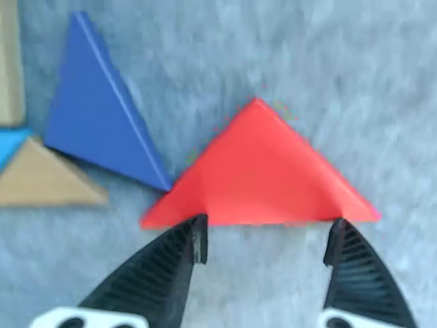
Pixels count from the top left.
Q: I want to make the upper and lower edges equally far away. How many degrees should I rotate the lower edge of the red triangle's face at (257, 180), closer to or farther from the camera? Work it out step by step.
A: Normal (right, down, forward): (-0.05, 0.36, -0.93)
Result: turn it 24 deg closer to the camera
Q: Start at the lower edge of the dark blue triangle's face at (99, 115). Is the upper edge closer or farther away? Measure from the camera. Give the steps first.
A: Normal (right, down, forward): (-0.04, 0.31, -0.95)
Result: closer
